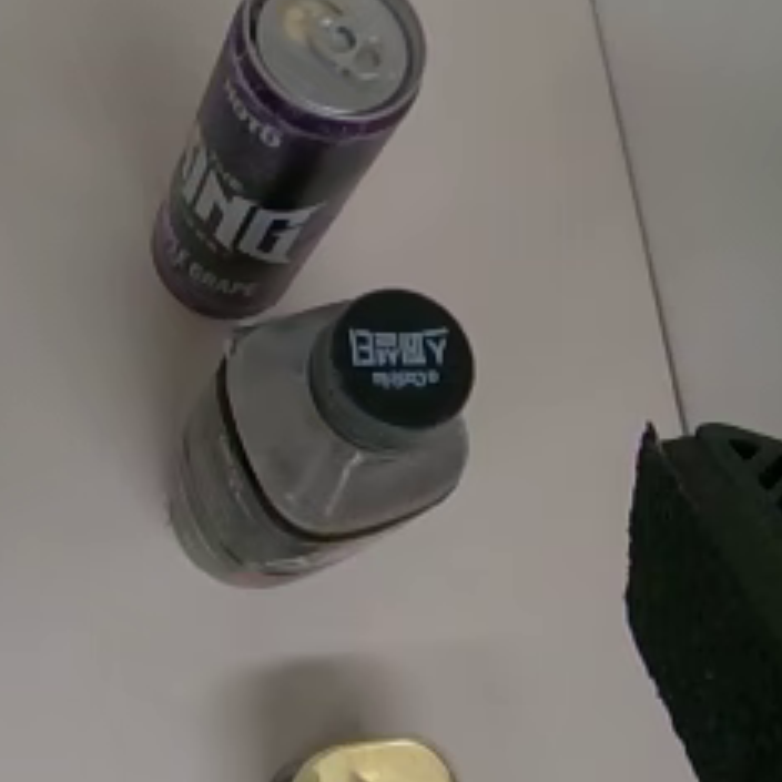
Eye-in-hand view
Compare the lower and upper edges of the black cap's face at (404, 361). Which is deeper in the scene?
upper
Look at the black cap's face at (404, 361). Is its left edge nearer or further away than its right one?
nearer
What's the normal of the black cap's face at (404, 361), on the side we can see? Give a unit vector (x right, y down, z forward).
x=0.33, y=-0.31, z=-0.89
